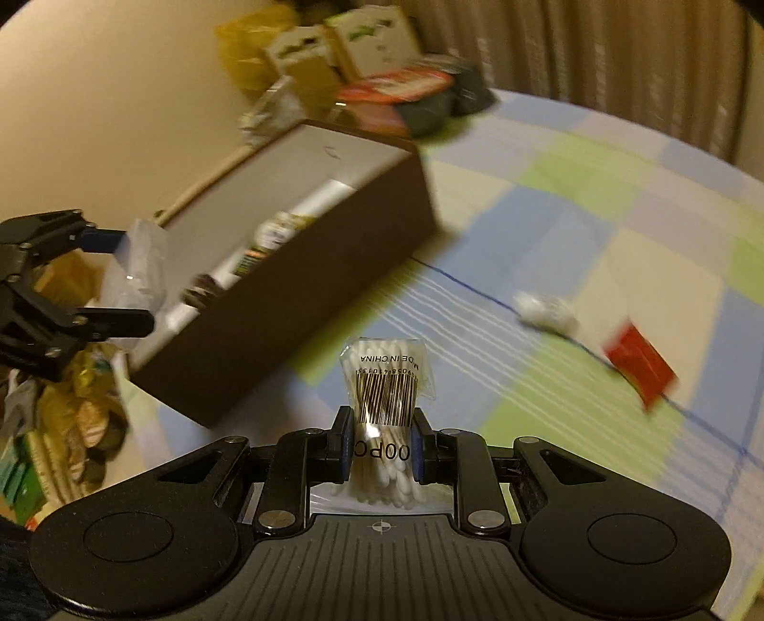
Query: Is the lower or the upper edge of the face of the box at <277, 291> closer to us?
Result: Upper.
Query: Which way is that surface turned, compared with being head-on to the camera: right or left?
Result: Right.
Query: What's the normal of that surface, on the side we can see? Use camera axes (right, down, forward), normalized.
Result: (0.62, 0.51, -0.60)
